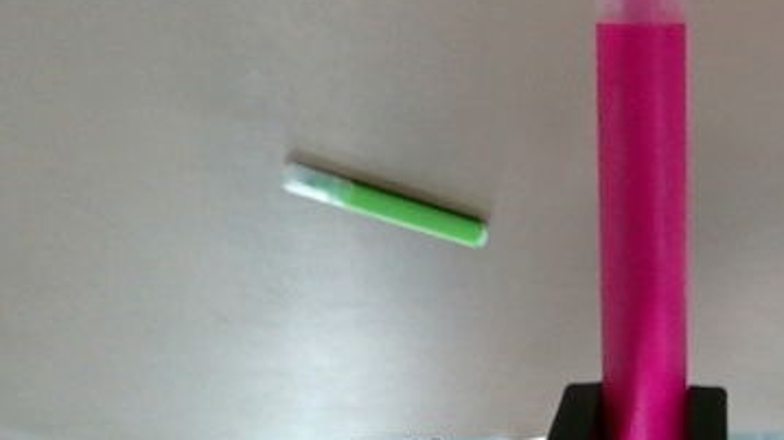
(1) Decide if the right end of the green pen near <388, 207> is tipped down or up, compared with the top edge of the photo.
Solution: Down.
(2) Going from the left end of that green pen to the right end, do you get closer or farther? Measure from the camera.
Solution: Farther.
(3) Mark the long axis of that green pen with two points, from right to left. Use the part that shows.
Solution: <487, 237> and <283, 174>
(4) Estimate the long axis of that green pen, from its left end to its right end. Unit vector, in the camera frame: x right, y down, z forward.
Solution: x=0.88, y=0.29, z=0.39
